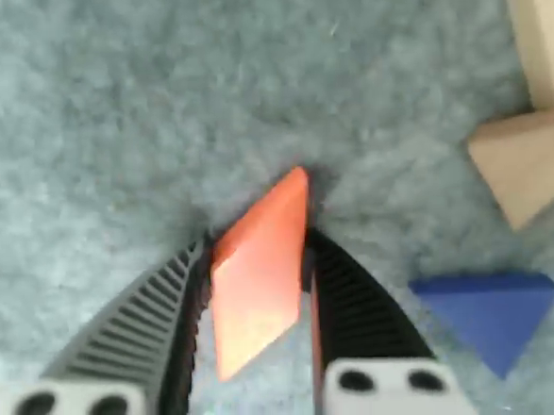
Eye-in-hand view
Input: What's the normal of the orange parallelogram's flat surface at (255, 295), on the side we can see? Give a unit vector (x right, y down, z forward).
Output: (0.26, 0.53, -0.81)
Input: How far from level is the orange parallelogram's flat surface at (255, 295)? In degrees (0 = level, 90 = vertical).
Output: 6 degrees.
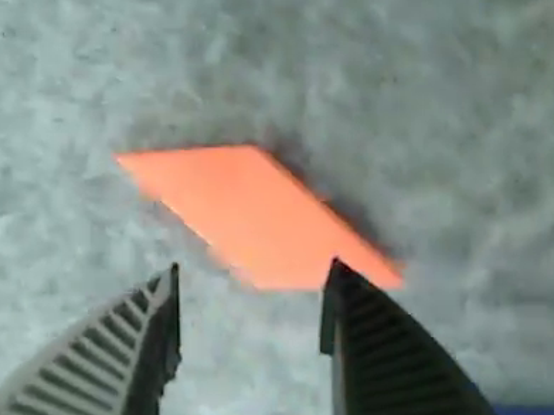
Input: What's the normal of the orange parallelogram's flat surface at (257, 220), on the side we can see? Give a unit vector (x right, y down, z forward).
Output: (-0.15, 0.30, -0.94)
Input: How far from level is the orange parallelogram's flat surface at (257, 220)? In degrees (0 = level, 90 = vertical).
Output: 4 degrees.
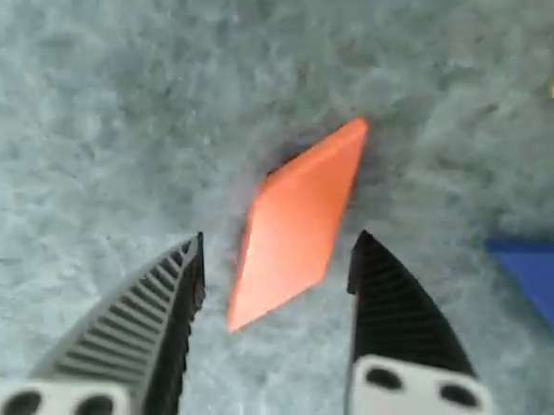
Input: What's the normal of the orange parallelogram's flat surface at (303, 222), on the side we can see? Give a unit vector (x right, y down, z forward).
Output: (0.08, 0.42, -0.91)
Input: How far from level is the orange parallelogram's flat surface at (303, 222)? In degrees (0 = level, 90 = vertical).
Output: 1 degree.
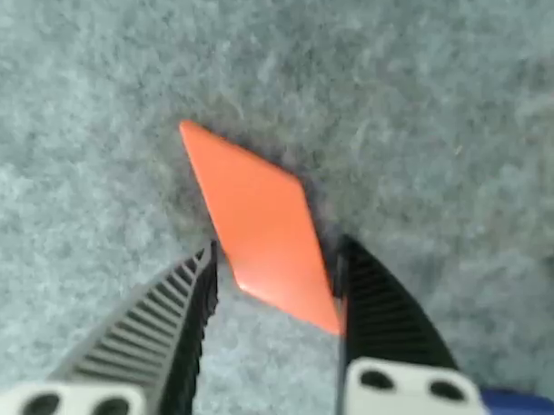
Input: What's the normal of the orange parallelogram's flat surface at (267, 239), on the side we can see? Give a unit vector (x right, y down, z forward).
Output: (-0.10, 0.40, -0.91)
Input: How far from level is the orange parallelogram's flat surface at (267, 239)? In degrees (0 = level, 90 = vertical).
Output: 8 degrees.
